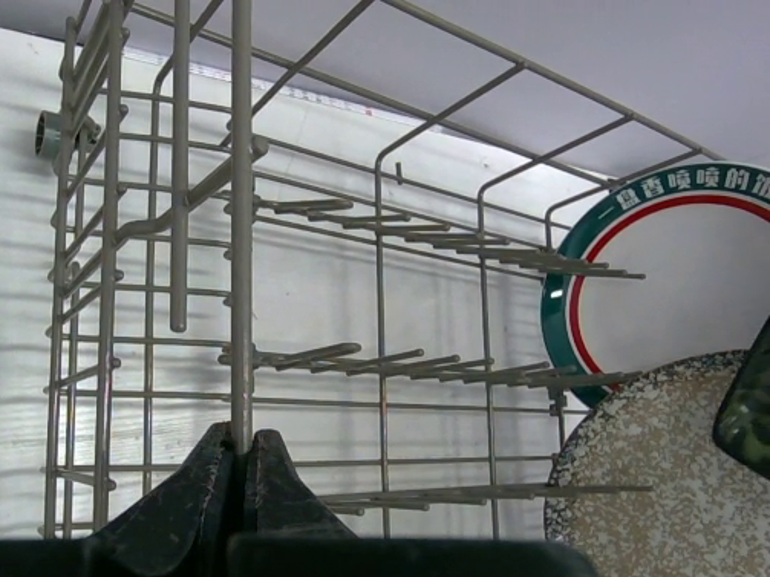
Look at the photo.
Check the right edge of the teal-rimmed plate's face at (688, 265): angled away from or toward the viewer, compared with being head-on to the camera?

toward

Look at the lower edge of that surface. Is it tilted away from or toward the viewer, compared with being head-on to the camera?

toward

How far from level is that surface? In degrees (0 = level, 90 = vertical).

73°

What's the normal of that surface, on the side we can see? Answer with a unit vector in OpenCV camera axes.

(-0.54, -0.19, -0.82)

